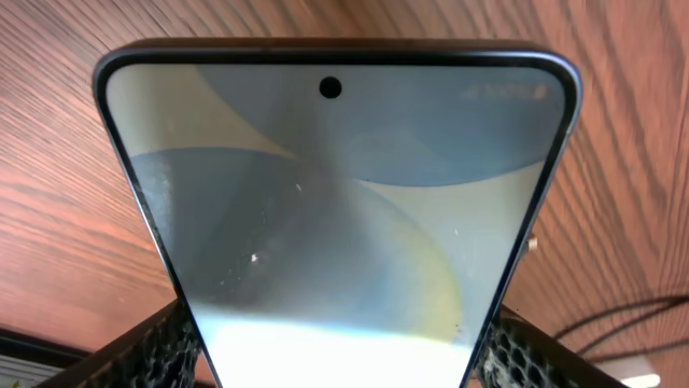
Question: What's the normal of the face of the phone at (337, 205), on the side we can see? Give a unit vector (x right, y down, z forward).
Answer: x=-0.03, y=0.55, z=-0.83

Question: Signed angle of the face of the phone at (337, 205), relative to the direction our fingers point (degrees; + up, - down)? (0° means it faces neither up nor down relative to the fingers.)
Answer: -8

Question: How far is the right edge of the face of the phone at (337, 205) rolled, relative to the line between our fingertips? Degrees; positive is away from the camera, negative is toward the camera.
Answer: -1

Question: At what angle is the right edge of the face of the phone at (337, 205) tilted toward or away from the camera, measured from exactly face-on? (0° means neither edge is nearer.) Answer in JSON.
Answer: {"direction": "toward", "degrees": 3}

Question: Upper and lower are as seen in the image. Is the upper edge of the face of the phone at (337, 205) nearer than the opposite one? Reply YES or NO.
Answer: YES

